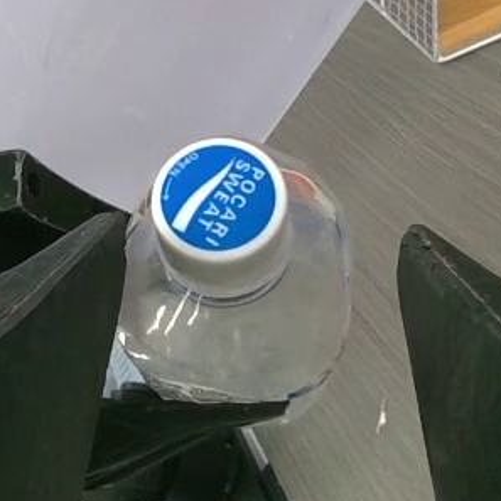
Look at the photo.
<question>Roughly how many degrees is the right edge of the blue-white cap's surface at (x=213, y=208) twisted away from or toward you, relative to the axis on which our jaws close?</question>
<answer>1° toward me</answer>
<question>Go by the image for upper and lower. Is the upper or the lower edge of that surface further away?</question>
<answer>the upper edge</answer>
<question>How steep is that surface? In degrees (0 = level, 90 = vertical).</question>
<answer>47°</answer>
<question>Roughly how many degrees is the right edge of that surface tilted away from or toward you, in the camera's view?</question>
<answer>6° toward me</answer>
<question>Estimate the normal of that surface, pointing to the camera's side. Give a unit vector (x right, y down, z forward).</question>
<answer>(-0.04, -0.22, -0.97)</answer>
